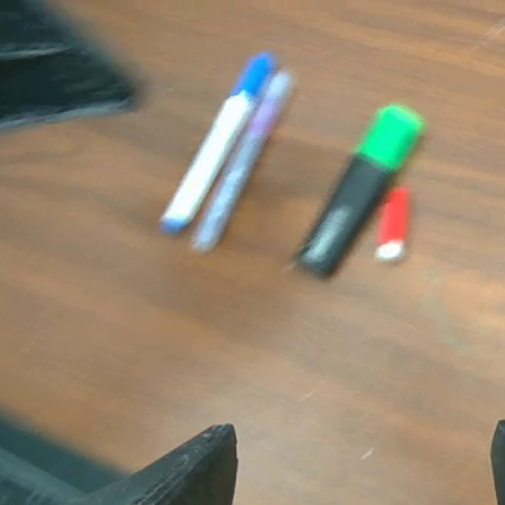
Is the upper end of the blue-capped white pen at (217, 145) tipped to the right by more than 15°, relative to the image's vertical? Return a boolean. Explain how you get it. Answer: Ends: upper (268, 53); lower (169, 233)
Result: True
